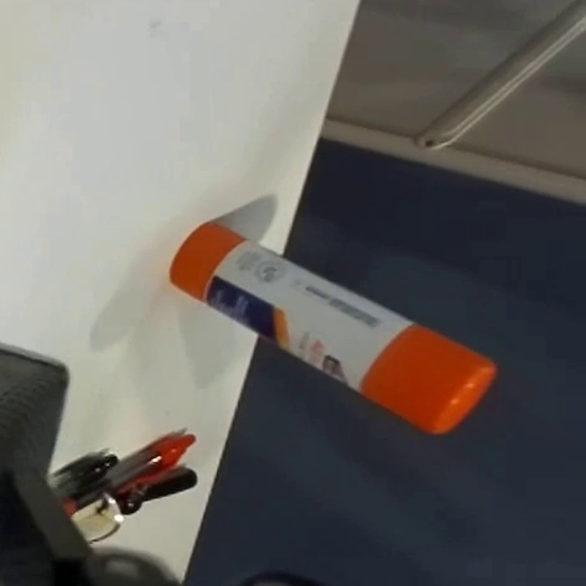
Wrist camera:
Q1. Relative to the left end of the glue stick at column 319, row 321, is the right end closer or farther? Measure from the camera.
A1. closer

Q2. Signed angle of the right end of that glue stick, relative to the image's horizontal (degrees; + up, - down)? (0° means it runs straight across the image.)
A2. -29

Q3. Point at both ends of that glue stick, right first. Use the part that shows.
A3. column 473, row 406 and column 182, row 244

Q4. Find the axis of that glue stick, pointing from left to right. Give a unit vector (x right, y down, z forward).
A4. x=0.80, y=0.51, z=-0.32

